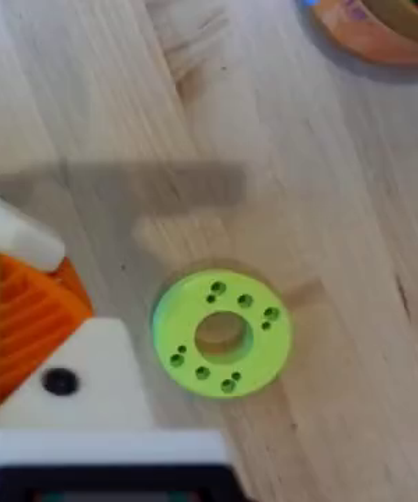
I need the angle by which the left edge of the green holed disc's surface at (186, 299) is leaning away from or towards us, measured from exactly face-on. towards us by 13 deg
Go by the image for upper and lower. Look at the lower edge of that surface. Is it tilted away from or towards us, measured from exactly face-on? away from us
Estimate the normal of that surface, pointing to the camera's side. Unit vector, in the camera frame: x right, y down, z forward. x=0.26, y=0.14, z=-0.96
